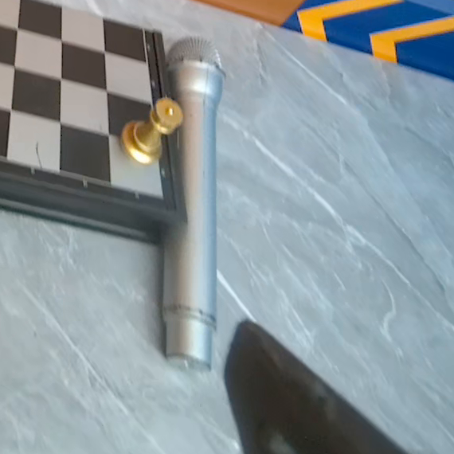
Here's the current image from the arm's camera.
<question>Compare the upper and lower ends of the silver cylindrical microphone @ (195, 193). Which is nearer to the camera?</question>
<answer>Lower</answer>
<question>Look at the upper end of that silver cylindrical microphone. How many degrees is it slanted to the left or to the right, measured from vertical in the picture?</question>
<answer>Right by 2 deg</answer>
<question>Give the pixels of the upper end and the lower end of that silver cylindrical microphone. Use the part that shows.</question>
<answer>(201, 38) and (189, 366)</answer>
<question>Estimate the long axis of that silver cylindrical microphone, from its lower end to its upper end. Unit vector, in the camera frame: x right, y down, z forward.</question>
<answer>x=0.06, y=-0.91, z=0.42</answer>
